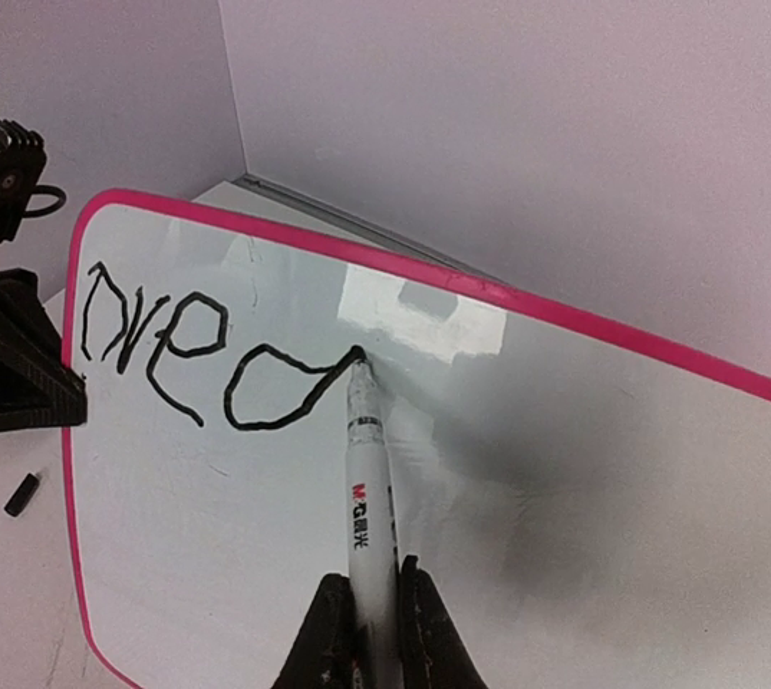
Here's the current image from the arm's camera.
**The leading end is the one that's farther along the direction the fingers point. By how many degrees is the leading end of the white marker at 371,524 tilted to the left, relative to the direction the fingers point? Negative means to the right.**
4

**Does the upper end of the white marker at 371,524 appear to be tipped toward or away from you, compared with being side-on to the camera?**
Away.

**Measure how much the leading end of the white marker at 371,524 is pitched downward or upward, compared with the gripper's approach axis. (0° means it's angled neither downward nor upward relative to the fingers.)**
12° up.

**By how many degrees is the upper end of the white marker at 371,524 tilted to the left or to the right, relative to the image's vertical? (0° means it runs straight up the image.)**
4° left.

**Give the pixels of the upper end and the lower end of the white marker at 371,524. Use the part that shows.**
359,361 and 384,688

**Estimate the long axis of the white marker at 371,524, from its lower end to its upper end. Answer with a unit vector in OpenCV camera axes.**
(-0.09, -0.62, 0.78)

